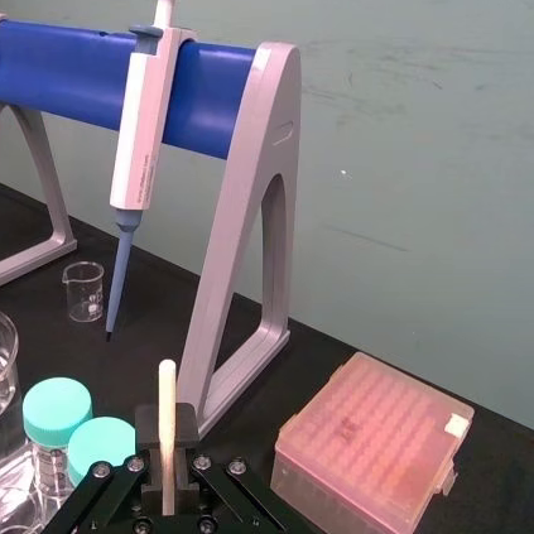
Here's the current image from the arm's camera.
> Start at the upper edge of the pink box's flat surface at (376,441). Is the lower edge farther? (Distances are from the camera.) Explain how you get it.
Normal (right, down, forward): (0.15, -0.83, -0.53)
Result: No.
